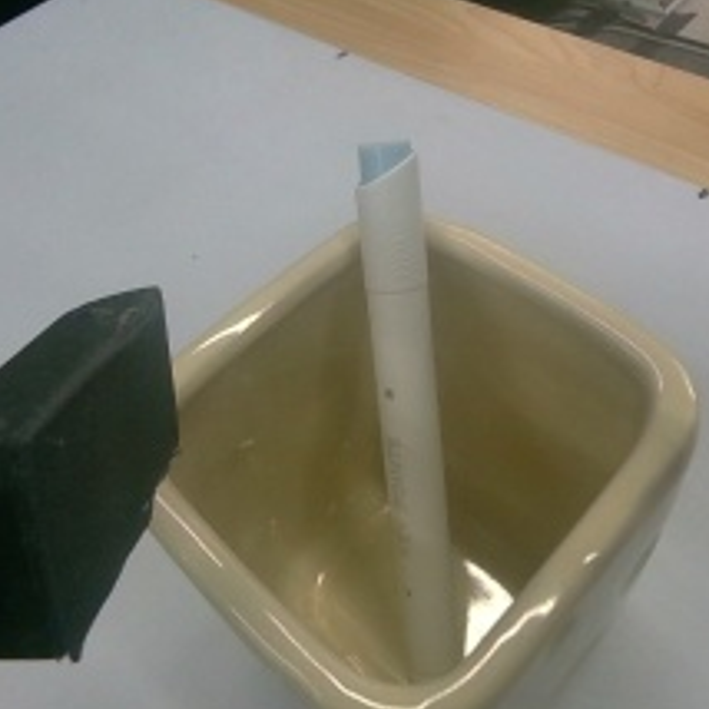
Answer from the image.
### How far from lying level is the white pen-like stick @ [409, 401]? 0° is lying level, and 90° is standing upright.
53°

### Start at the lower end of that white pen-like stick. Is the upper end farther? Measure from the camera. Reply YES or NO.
NO

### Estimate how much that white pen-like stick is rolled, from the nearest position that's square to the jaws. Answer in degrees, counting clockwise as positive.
-6

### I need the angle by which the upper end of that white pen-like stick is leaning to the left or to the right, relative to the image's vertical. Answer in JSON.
{"direction": "left", "degrees": 5}

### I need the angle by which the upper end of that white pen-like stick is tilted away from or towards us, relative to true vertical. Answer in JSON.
{"direction": "away", "degrees": 37}

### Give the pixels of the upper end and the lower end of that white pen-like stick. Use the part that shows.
[384, 144] and [435, 676]

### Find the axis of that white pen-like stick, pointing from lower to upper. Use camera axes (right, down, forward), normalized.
x=-0.11, y=-0.95, z=-0.30

